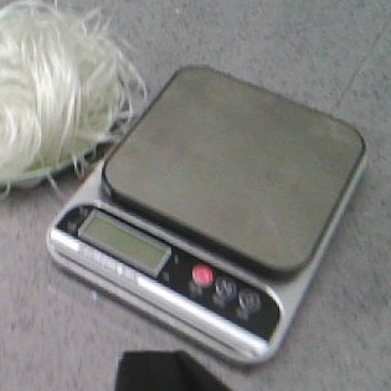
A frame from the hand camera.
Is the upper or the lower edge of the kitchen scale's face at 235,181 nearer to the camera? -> The lower edge
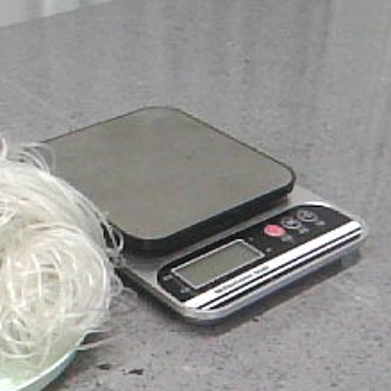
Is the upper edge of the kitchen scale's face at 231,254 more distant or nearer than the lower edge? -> More distant
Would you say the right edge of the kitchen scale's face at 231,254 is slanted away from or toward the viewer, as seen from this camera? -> Away
